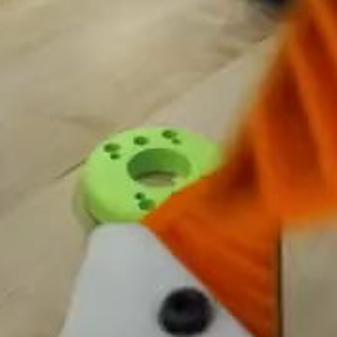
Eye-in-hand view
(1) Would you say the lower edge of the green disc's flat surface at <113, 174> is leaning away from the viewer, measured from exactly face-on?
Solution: No
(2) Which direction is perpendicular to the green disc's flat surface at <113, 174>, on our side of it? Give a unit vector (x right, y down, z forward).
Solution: x=0.00, y=-0.78, z=-0.62
